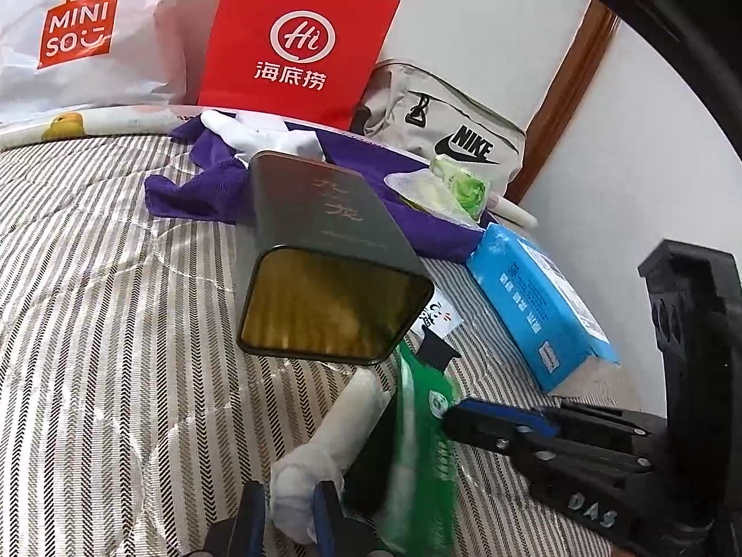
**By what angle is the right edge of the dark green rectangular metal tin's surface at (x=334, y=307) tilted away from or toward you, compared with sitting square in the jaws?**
away from me by 6 degrees

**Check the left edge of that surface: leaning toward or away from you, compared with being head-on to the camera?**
toward me

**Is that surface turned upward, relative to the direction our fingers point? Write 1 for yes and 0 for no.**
0

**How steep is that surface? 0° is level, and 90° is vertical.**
89 degrees

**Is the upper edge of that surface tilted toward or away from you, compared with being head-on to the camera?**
toward me

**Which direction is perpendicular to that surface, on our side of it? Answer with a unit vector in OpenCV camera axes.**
x=0.26, y=0.62, z=-0.74

